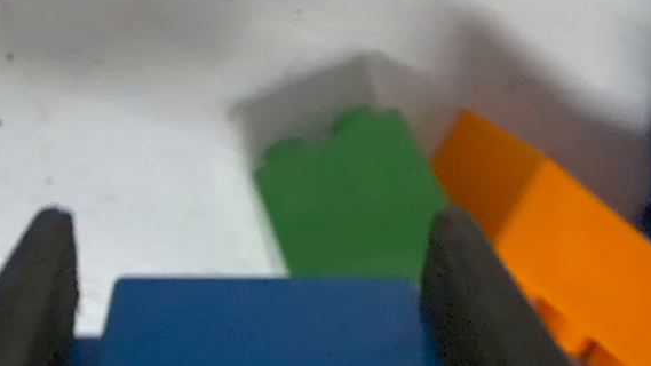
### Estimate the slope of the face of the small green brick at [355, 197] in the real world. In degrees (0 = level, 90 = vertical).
51°

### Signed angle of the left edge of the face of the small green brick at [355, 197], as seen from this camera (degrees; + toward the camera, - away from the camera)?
-3

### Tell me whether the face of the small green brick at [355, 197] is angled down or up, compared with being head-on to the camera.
up

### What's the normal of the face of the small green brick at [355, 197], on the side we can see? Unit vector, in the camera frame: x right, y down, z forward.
[-0.07, -0.45, -0.89]

